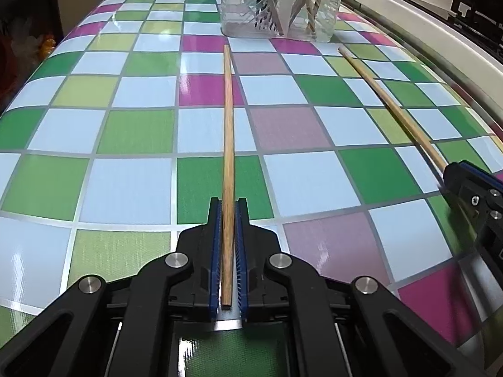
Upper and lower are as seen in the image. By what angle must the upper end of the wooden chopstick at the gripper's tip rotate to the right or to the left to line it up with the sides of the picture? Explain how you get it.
Ends: upper (228, 45); lower (229, 307)
Result: 0°
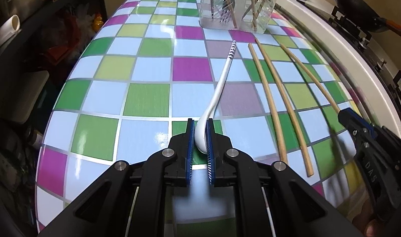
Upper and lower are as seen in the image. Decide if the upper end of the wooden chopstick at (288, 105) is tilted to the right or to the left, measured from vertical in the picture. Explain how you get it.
Ends: upper (255, 37); lower (310, 176)
Result: to the left
